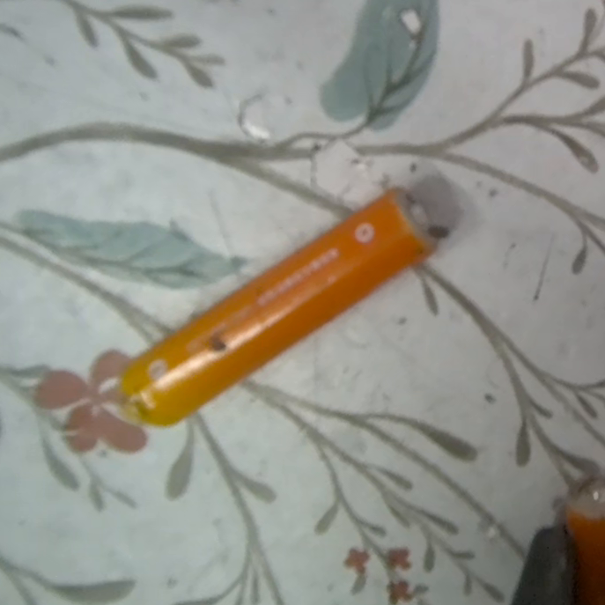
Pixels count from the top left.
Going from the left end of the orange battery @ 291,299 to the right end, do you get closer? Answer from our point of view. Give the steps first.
Ends: right 422,211; left 127,410
Axis, left to right (right, down, forward): (0.76, -0.52, -0.39)
Result: yes

